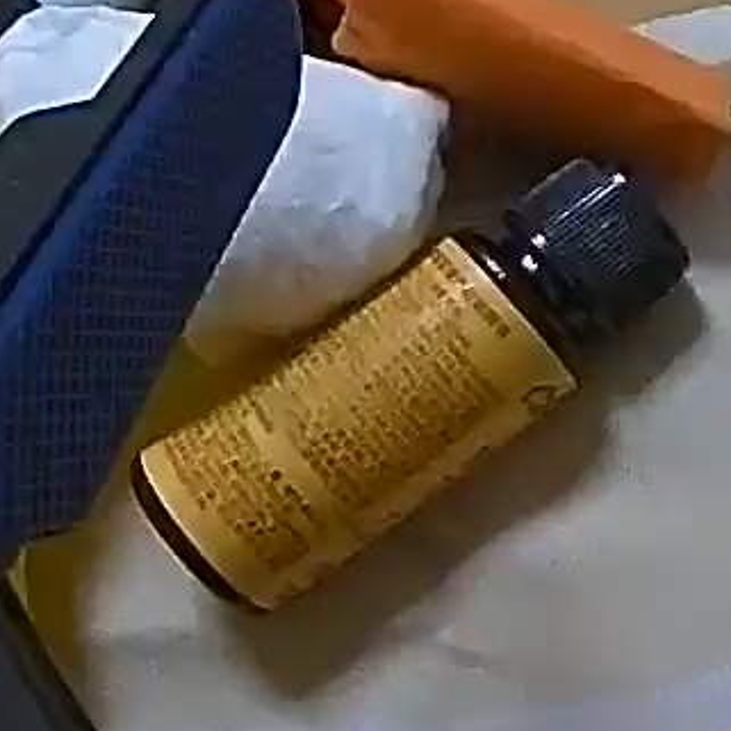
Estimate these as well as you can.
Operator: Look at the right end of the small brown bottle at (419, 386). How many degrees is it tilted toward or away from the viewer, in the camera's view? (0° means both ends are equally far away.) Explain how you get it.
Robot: Ends: right (654, 200); left (181, 559)
Axis, left to right (right, down, forward): (0.78, -0.62, 0.00)
Result: away by 1 deg
